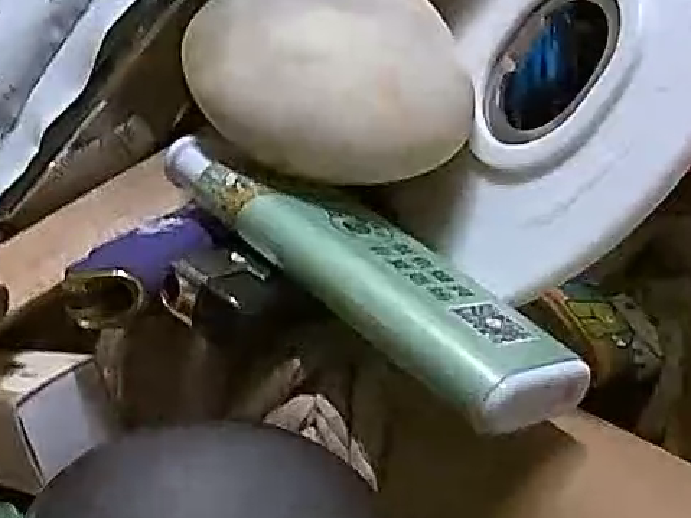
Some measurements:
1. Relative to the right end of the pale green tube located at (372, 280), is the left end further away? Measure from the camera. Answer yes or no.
Yes.
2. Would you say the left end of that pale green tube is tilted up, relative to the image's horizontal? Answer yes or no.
Yes.
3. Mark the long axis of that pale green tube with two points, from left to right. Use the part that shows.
(171, 147) and (567, 419)
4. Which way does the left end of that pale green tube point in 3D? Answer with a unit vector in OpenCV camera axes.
[-0.68, -0.46, 0.58]
